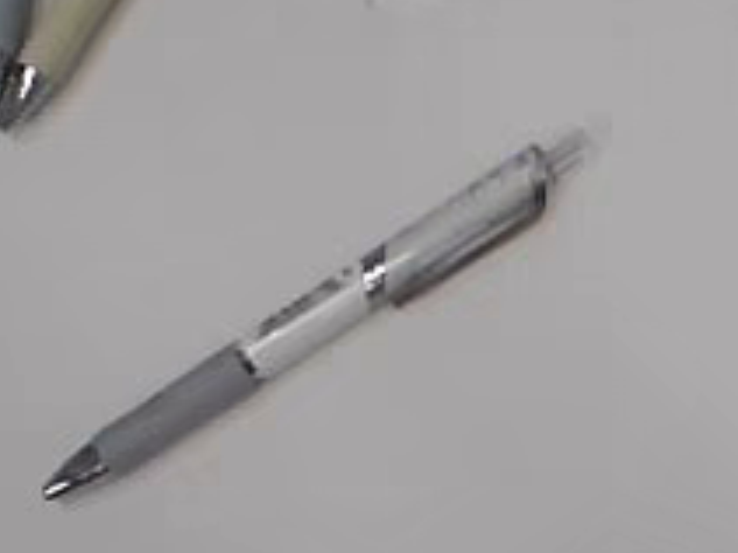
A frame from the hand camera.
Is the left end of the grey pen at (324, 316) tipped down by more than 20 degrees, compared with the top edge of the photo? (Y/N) Y
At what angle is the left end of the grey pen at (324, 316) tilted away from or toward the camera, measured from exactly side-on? 3 degrees away.
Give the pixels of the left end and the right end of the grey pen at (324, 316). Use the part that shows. (43, 494) and (591, 147)
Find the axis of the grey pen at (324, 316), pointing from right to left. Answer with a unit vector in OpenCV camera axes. [-0.84, 0.54, 0.02]
